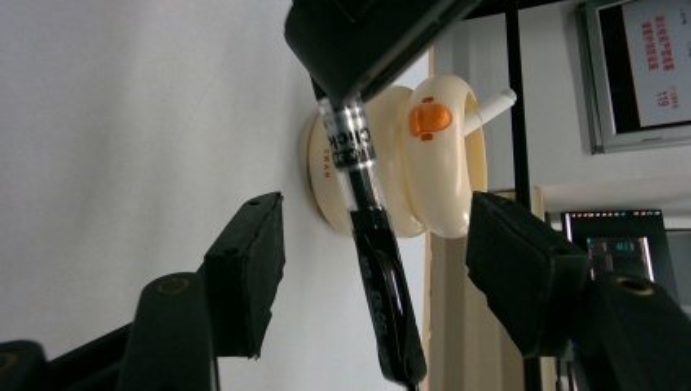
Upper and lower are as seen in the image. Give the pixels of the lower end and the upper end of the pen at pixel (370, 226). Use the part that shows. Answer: (410, 389) and (334, 77)
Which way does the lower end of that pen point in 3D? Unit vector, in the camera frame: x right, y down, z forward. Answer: x=0.24, y=0.97, z=0.08
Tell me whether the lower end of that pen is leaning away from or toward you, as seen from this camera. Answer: away from me
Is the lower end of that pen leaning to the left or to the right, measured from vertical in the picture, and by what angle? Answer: 14° to the right
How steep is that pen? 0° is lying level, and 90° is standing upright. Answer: 6°
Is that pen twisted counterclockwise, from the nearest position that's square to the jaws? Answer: yes
